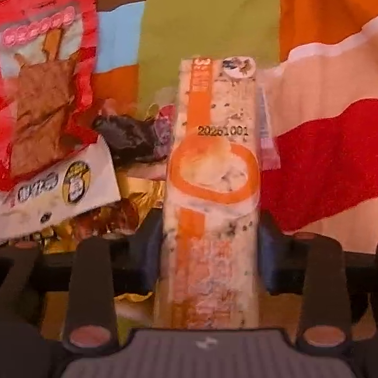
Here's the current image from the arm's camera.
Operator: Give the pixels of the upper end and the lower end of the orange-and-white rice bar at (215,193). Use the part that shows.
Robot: (224,56) and (204,330)
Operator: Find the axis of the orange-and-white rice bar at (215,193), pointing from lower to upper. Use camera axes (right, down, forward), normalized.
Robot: [0.09, -0.95, 0.30]
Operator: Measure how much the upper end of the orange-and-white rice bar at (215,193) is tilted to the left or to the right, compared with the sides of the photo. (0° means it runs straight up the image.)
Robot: Right by 4 deg
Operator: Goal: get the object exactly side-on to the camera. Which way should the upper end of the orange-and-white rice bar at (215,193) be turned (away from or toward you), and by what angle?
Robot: Turn it toward me by 19 deg
